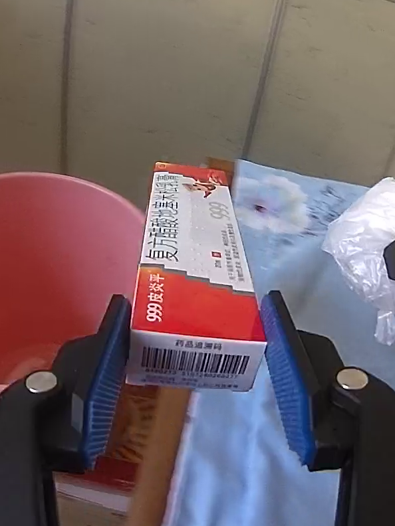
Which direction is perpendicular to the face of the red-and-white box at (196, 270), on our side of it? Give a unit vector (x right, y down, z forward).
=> [0.16, -0.81, -0.57]
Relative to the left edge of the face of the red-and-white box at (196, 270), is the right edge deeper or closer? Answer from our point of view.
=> Deeper
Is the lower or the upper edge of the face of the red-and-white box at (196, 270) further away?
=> Upper
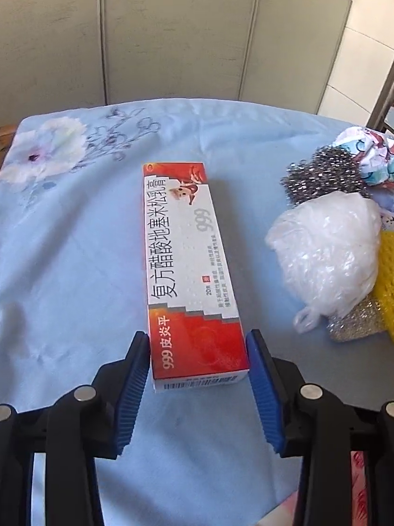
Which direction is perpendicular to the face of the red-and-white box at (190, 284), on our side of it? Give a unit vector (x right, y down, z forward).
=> [0.10, -0.58, -0.81]
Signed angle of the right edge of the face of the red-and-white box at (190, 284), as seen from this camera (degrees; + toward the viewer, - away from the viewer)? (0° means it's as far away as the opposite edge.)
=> -5
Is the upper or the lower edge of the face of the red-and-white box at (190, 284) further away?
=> Upper
